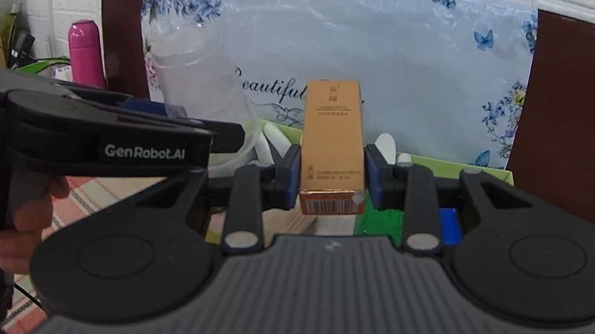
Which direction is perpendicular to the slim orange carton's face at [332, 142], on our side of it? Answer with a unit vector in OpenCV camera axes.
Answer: x=-0.16, y=-0.57, z=-0.80
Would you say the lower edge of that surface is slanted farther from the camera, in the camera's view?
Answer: no
